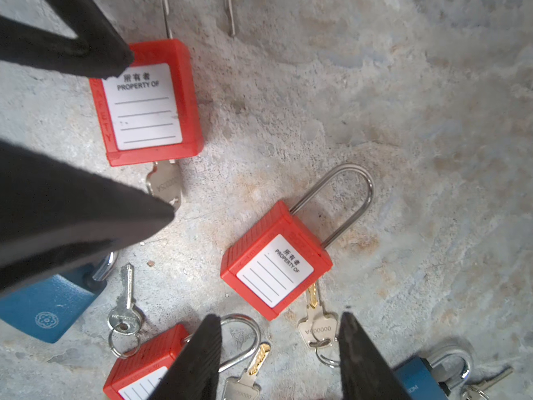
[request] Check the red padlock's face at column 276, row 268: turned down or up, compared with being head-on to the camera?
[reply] down
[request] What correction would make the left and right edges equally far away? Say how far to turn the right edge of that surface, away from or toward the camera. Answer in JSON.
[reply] {"turn": "toward", "degrees": 6}
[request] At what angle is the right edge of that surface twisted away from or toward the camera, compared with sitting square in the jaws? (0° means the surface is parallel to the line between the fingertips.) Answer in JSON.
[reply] {"direction": "away", "degrees": 4}
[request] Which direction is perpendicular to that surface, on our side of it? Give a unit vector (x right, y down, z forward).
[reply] [0.06, 0.35, -0.93]
